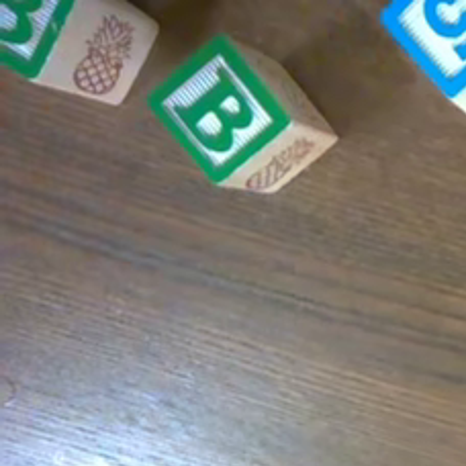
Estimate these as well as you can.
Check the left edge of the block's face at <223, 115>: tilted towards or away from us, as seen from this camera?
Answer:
Away
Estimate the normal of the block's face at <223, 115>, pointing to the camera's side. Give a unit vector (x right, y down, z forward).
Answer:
x=-0.52, y=-0.01, z=-0.85
